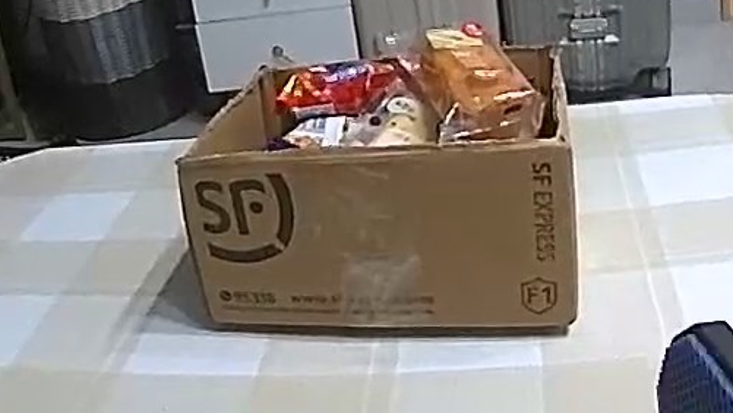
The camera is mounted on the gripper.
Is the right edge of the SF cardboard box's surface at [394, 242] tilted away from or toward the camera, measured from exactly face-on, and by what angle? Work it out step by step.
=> Normal (right, down, forward): x=-0.18, y=0.47, z=-0.86
Result: toward the camera by 11°
